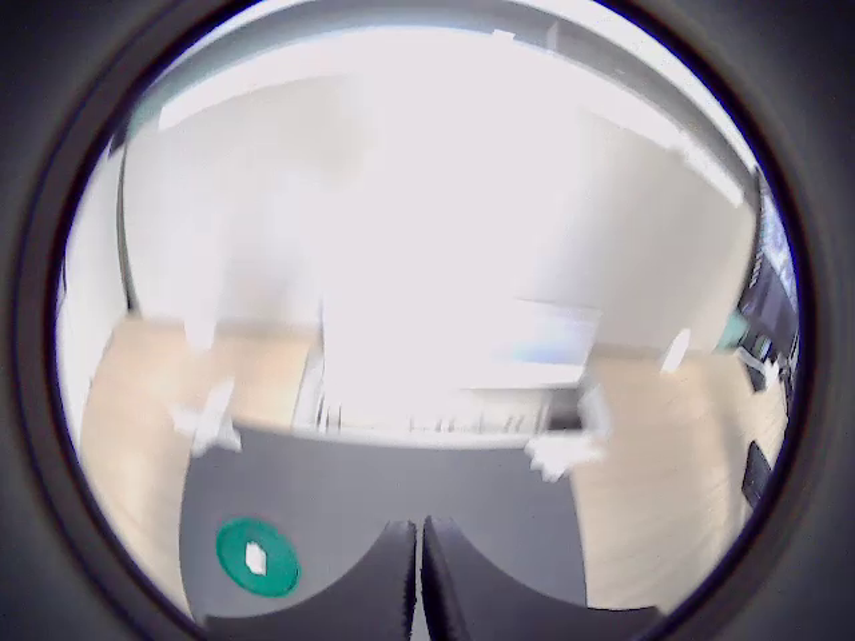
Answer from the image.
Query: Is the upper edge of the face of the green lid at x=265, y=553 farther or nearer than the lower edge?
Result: farther
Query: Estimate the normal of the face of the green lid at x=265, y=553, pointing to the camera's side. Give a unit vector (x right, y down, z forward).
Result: [0.10, -0.76, -0.64]
